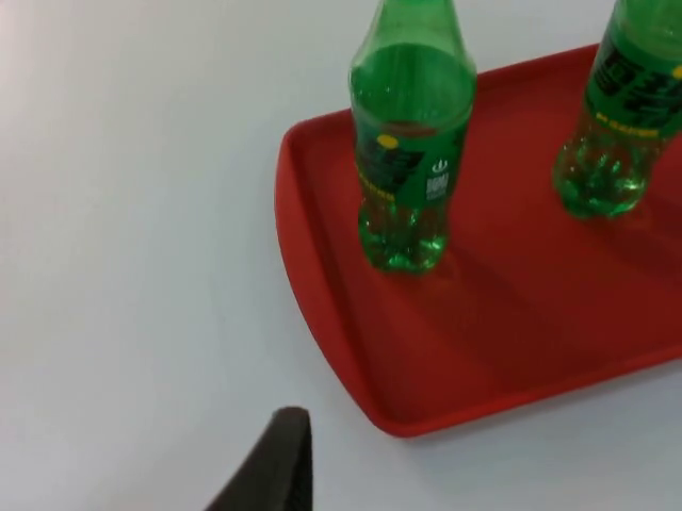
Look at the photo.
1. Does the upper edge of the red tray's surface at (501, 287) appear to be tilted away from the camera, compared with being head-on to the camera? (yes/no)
yes
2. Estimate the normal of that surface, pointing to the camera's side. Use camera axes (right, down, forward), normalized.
x=-0.05, y=-0.48, z=-0.87
